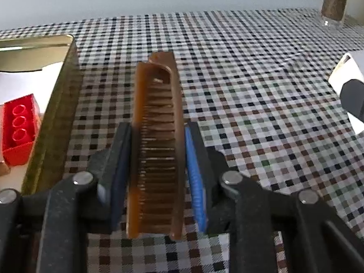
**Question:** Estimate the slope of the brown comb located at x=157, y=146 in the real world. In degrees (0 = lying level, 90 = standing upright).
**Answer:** 25 degrees

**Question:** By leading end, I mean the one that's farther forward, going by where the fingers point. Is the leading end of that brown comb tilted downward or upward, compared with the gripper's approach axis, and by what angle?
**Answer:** 42 degrees up

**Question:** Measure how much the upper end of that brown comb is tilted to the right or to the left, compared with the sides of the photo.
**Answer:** 0 degrees

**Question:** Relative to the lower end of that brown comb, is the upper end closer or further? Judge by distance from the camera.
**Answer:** Further

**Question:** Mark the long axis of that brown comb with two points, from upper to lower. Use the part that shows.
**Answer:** x=157, y=51 and x=157, y=239

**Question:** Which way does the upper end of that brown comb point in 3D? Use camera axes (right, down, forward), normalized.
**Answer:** (-0.04, -0.96, 0.28)

